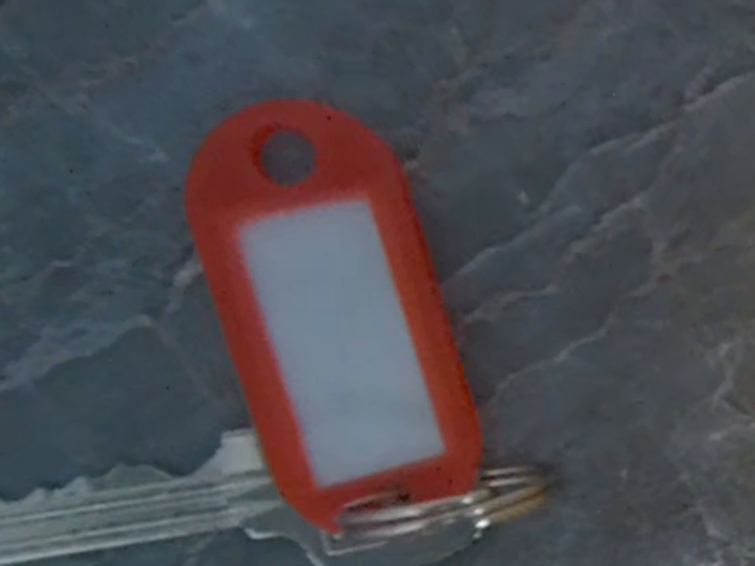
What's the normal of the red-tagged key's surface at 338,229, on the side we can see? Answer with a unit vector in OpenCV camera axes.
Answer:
[-0.26, -0.07, -0.96]
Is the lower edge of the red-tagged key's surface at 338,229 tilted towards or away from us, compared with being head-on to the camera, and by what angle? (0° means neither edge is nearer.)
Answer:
6 degrees towards
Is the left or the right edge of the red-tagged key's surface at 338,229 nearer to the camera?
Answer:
right
